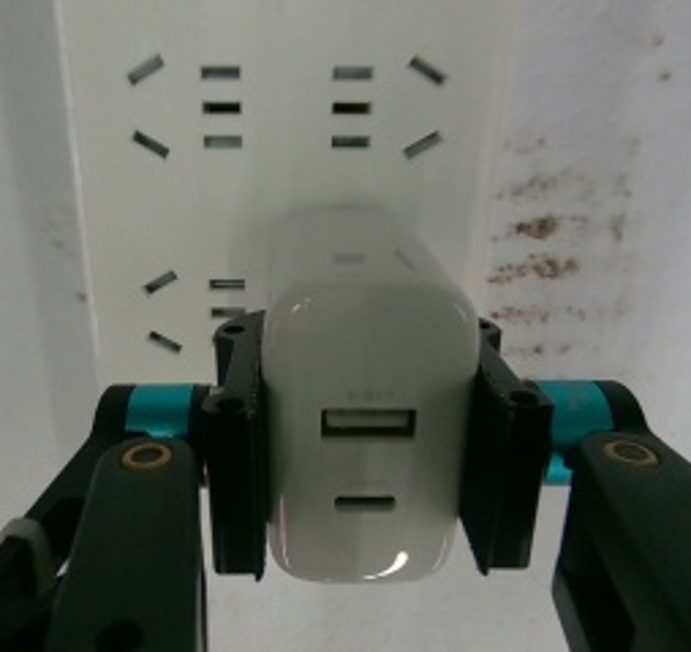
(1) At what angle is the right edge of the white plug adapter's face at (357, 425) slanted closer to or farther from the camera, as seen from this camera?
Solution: 10° farther
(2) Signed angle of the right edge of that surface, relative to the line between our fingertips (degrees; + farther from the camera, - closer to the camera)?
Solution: 2
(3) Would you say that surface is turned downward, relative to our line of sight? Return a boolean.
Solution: true
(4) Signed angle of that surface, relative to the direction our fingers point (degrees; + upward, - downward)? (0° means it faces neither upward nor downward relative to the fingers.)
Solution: -2
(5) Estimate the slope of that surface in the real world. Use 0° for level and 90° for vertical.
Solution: 2°
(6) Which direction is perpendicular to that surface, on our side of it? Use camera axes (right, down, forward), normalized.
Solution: (0.13, 0.34, -0.93)
